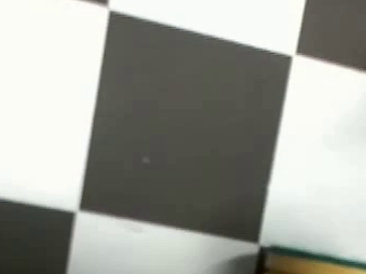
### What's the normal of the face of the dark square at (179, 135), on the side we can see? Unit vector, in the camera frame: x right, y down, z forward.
[0.28, -0.11, -0.95]

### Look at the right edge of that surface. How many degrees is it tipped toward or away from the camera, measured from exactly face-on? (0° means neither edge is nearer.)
Away by 16 degrees.

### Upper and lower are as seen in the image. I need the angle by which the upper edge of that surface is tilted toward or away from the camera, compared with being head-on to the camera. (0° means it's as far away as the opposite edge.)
Away by 6 degrees.

